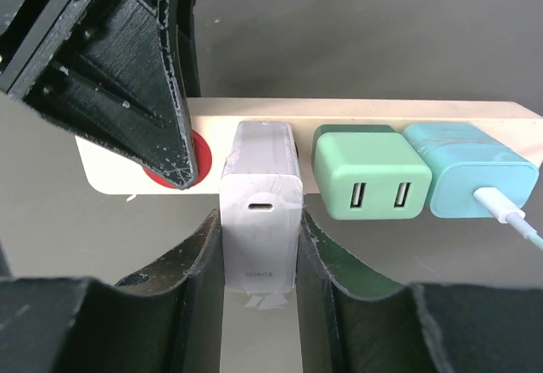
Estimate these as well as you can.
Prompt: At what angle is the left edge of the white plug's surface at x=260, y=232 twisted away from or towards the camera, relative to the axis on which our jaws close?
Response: away from the camera by 1°

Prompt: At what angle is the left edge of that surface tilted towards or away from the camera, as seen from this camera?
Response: away from the camera by 2°

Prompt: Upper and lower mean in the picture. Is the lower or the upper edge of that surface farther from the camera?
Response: the lower edge

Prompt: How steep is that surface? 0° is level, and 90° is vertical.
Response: 24°

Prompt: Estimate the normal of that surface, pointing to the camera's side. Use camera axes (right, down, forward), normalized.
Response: [0.00, 0.46, -0.89]

